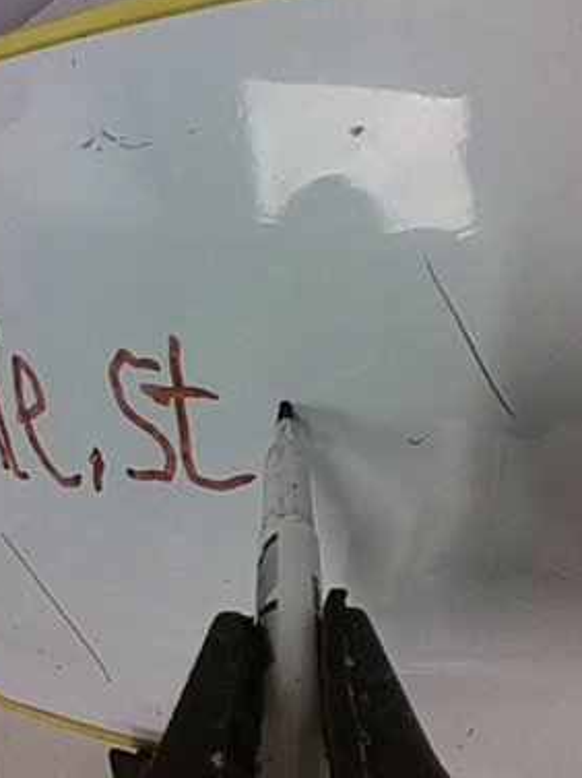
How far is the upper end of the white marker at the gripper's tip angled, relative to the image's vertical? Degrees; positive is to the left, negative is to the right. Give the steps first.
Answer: Ends: upper (285, 403); lower (295, 777)
Result: 2
